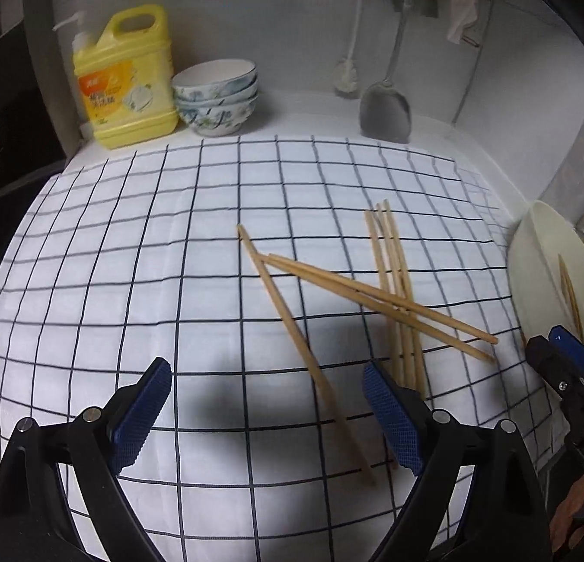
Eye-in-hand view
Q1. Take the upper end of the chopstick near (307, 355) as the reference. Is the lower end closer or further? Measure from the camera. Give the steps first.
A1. Ends: lower (373, 485); upper (239, 224)
Axis, upper to lower (right, down, forward): [0.45, 0.79, -0.42]
Result: closer

